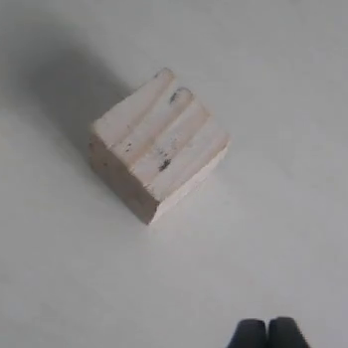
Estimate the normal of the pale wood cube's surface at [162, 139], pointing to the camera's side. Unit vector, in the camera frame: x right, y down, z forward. (0.13, -0.30, -0.94)
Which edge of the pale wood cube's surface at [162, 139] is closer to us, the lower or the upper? Lower.
